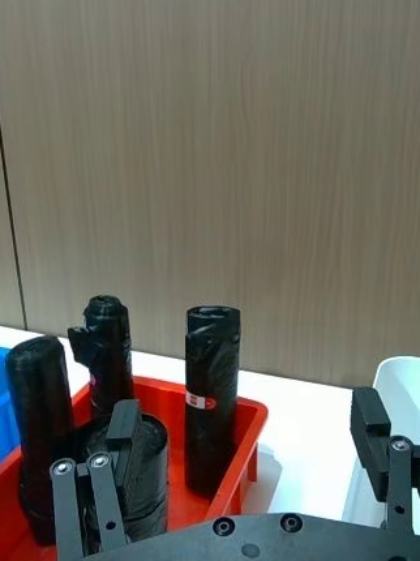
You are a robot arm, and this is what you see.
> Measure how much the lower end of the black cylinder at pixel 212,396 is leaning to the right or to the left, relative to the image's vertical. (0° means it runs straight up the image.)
Left by 2°.
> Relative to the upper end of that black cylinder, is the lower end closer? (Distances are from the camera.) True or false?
False.
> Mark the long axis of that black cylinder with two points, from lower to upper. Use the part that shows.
209,495 and 214,306
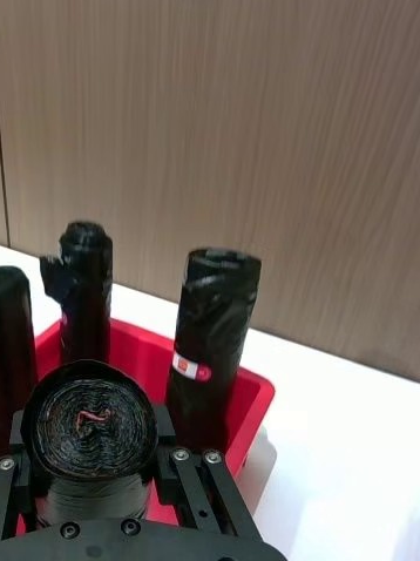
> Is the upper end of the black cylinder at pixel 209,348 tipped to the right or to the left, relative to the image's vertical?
Right.
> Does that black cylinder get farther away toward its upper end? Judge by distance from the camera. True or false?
False.
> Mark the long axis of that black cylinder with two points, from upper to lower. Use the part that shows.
229,250 and 187,449
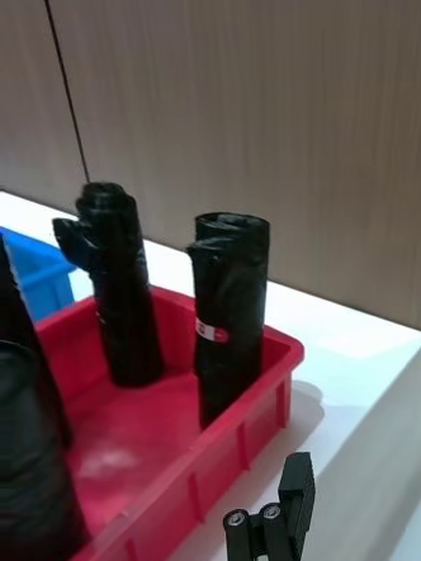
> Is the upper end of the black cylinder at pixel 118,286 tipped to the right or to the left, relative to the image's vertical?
Left.
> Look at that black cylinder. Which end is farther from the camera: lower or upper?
Lower.
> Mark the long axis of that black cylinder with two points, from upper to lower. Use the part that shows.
95,183 and 141,385
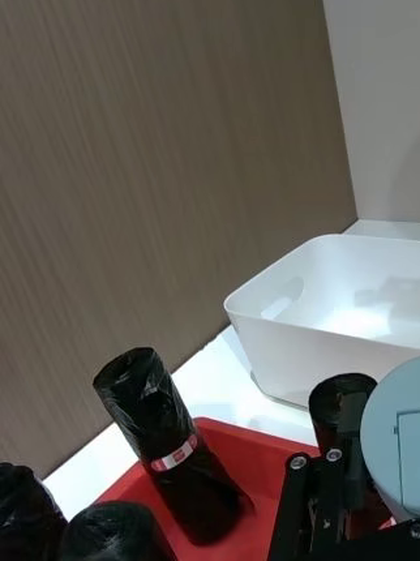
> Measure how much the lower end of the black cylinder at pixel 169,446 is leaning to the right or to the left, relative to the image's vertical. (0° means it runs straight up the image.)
Right by 32°.
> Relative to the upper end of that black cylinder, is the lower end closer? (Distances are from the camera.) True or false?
False.
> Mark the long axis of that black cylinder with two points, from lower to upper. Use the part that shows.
225,535 and 115,359
